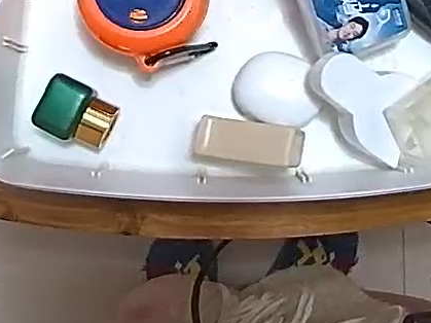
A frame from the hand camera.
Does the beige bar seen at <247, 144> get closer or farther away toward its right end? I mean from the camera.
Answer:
closer
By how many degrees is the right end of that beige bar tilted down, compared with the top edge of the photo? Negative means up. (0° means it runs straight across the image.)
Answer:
8
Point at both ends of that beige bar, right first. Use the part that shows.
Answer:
<302, 151> and <193, 135>
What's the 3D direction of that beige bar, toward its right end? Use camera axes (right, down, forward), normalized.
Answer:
x=0.94, y=0.19, z=-0.28
